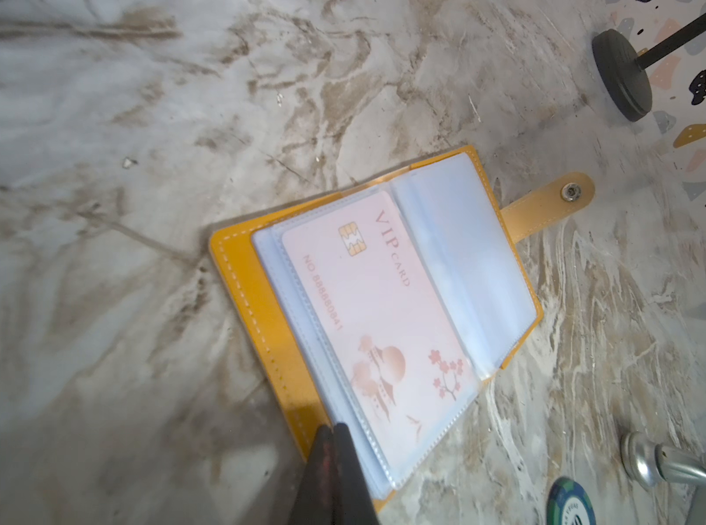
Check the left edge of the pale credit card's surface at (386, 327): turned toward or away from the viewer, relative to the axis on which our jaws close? toward
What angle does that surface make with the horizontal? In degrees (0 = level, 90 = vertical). 1°
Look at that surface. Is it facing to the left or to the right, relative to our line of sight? right
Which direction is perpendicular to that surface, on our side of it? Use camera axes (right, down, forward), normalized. (0.53, -0.25, -0.81)
